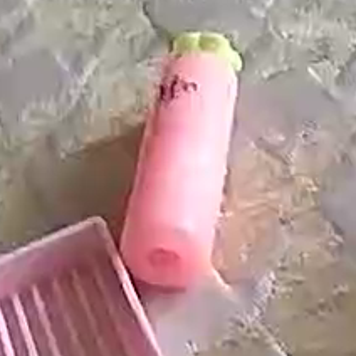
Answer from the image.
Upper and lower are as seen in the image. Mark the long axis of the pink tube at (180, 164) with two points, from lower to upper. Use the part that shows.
(157, 296) and (206, 31)
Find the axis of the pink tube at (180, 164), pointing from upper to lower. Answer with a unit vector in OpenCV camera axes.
x=-0.13, y=0.71, z=-0.69
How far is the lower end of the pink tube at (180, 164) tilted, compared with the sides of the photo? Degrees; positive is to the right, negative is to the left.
-10
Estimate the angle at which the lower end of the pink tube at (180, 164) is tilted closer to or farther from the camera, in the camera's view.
closer by 45 degrees
